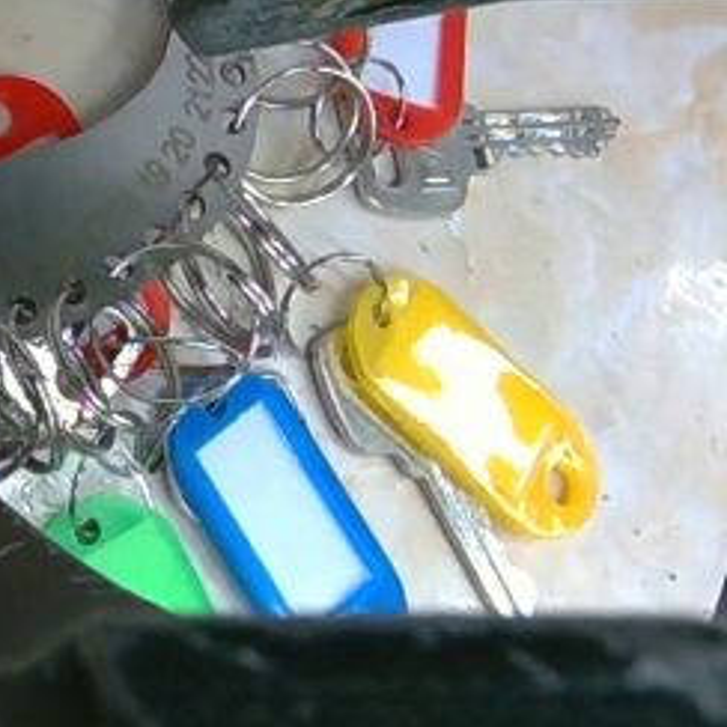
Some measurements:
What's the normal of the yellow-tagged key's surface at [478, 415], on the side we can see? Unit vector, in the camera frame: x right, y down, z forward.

x=0.62, y=-0.10, z=-0.78

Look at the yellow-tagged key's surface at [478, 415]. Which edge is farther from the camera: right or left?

Right.

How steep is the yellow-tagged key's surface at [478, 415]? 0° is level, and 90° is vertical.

2°.

